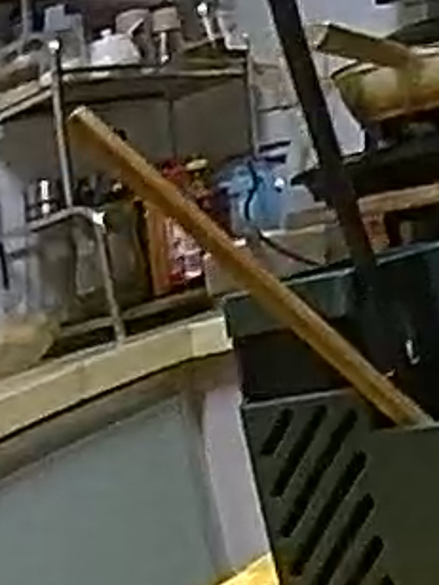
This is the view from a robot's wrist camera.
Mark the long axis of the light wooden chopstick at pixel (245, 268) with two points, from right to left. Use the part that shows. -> (421, 428) and (74, 112)
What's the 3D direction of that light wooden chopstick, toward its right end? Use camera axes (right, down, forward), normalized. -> (0.74, 0.66, -0.11)
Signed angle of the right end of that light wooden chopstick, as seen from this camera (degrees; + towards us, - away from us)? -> 6
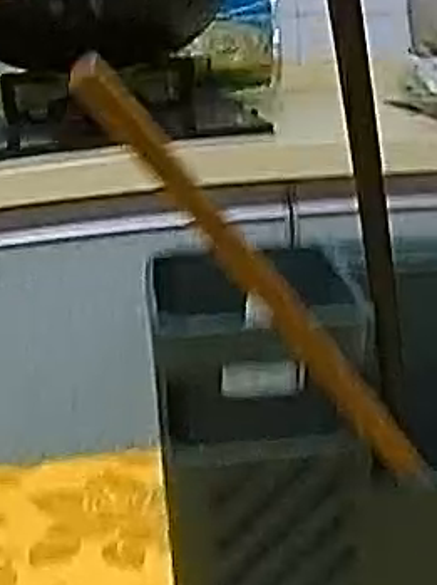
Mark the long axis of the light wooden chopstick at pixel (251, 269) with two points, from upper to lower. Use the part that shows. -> (76, 62) and (420, 483)
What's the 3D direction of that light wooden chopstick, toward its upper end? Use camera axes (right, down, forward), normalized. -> (-0.55, -0.64, -0.54)
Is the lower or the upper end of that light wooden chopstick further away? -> Lower.
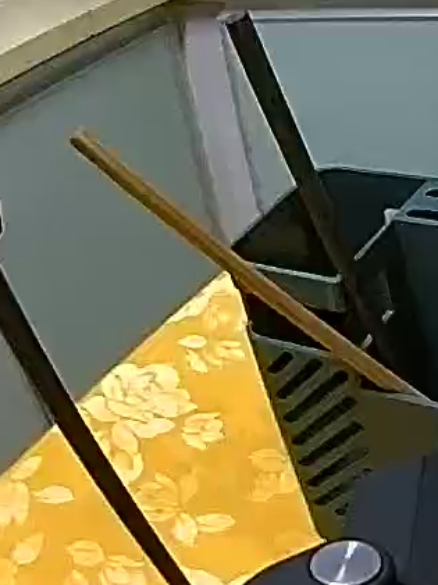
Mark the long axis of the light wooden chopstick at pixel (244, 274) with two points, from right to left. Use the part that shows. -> (423, 408) and (73, 133)
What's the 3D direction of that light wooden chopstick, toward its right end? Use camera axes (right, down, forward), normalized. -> (0.77, 0.58, 0.26)
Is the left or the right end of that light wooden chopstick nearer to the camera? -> Left.
